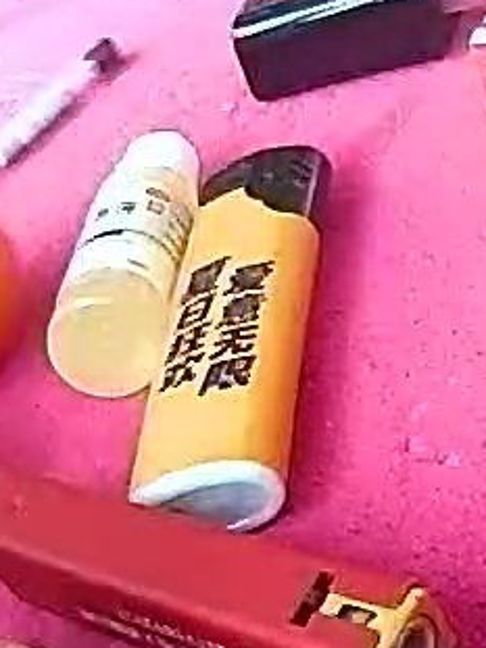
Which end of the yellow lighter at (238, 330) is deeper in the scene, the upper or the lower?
Upper.
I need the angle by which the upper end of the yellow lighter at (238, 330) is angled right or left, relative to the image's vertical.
Right by 11 degrees.
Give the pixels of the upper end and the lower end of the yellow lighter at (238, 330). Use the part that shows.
(279, 142) and (208, 521)
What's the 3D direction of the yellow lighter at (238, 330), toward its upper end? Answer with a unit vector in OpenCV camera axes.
x=0.11, y=-0.64, z=0.76
